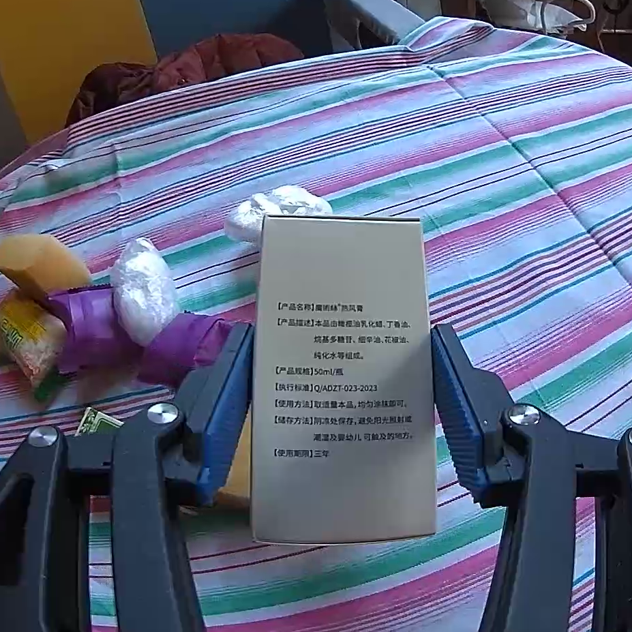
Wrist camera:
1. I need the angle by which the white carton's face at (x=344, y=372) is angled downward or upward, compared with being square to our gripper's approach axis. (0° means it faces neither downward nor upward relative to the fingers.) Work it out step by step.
Normal (right, down, forward): [-0.04, -0.28, -0.96]
Fingers: [0.05, -0.46, 0.89]
Result: up by 44 degrees
